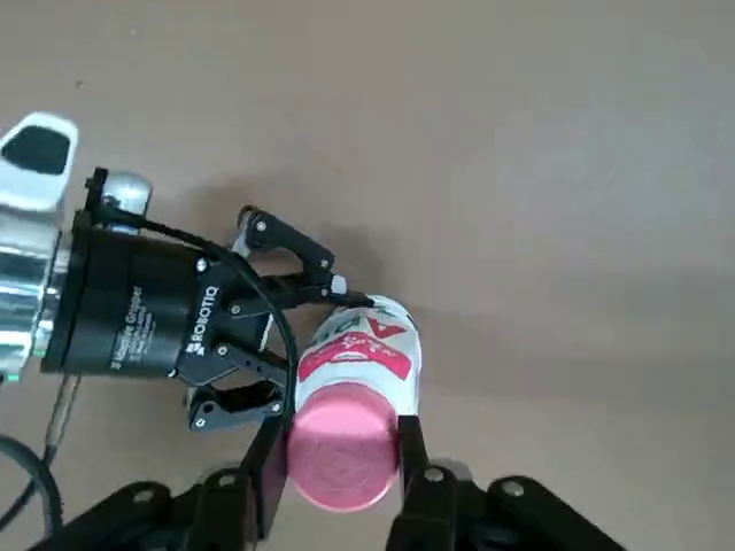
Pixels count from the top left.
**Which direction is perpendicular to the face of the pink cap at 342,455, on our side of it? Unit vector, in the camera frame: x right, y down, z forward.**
x=0.00, y=-0.02, z=-1.00

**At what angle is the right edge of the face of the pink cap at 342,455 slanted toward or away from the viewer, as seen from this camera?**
toward by 3 deg

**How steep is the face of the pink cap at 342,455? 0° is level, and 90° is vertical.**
7 deg

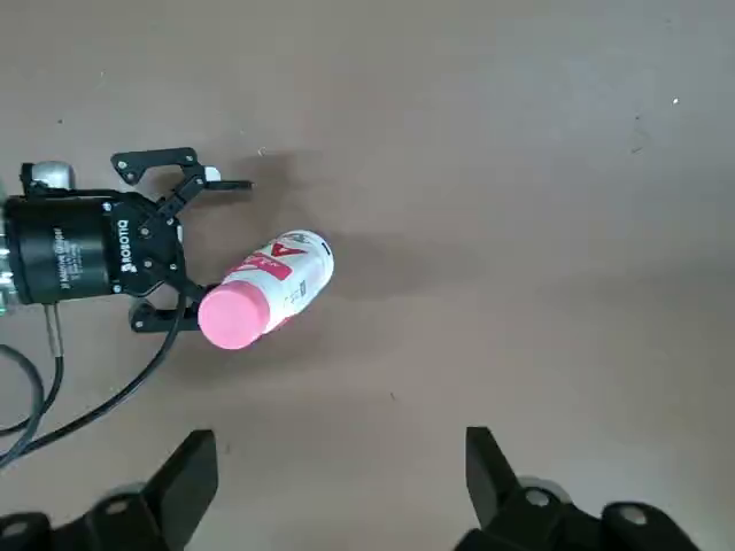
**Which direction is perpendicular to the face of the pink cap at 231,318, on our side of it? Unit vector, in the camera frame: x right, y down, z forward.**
x=0.00, y=0.13, z=-0.99

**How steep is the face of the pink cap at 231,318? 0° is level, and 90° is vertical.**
8 deg

